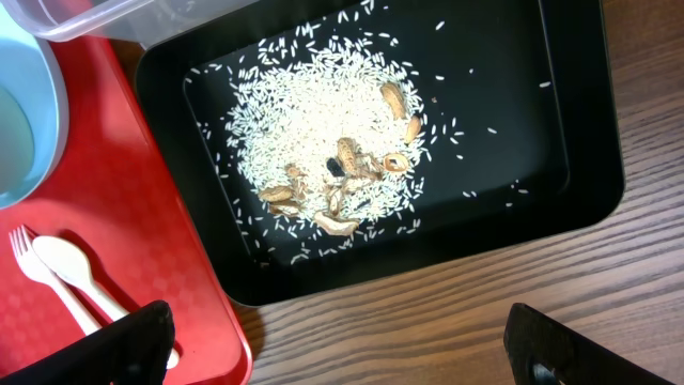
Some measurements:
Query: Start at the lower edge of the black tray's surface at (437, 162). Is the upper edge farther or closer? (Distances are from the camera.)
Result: closer
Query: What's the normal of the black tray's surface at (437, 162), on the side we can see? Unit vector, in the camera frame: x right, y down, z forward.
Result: [-0.09, 0.25, -0.96]
